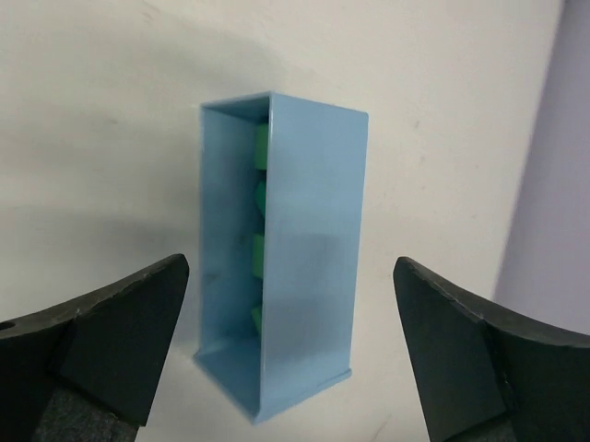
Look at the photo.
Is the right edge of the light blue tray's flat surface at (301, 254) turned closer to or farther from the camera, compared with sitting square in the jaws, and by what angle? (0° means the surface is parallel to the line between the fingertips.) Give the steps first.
Normal (right, down, forward): [0.62, 0.16, -0.77]
Line between the fingertips: [1.00, 0.00, -0.03]
Result: Farther from the camera by 40°.
